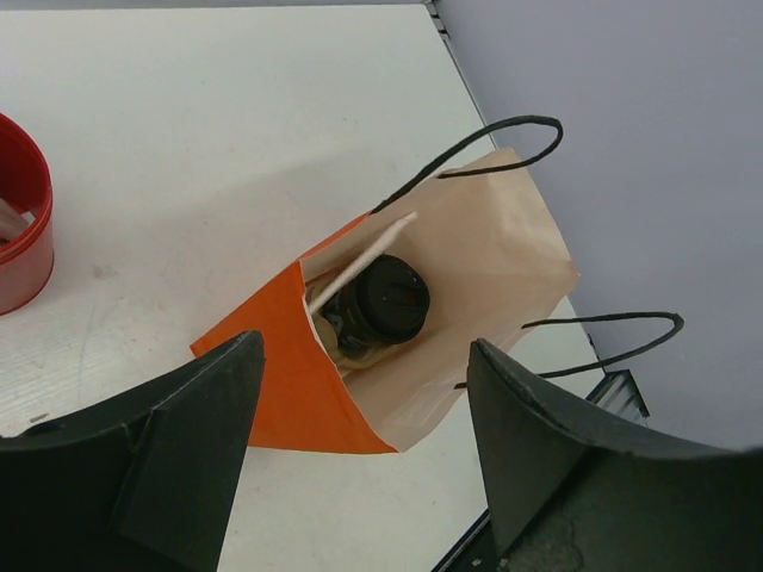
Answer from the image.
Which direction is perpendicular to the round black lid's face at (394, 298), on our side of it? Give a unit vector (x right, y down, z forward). x=0.53, y=-0.28, z=-0.80
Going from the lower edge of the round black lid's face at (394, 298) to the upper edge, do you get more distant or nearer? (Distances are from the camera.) more distant
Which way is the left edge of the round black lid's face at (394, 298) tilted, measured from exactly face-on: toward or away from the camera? toward
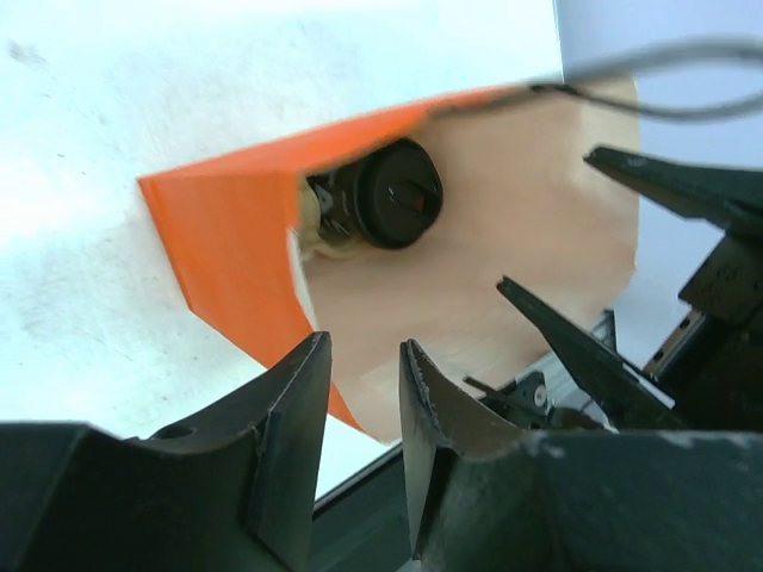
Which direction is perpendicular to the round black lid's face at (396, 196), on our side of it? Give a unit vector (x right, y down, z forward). x=0.60, y=0.13, z=-0.79
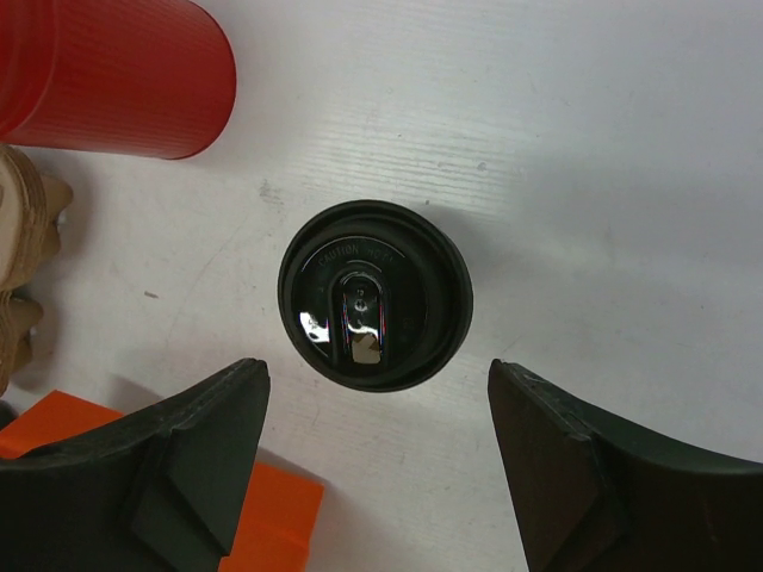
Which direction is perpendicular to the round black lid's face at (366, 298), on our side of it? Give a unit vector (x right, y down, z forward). x=-0.26, y=0.16, z=-0.95
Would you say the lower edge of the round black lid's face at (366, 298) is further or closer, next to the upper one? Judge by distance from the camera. further
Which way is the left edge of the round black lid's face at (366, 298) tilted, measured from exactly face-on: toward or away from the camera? away
